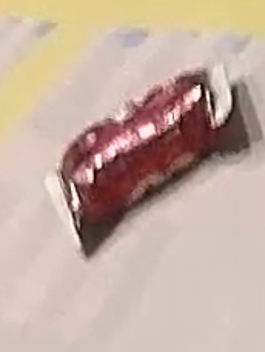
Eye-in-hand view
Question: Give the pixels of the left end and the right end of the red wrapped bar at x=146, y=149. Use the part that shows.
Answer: x=58, y=215 and x=237, y=85

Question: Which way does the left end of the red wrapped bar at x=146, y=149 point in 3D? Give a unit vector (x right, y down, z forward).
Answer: [-0.82, 0.57, 0.06]

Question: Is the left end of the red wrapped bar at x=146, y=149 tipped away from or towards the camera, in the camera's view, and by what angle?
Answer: 2° away from the camera

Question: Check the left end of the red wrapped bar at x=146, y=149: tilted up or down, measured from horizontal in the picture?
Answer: down

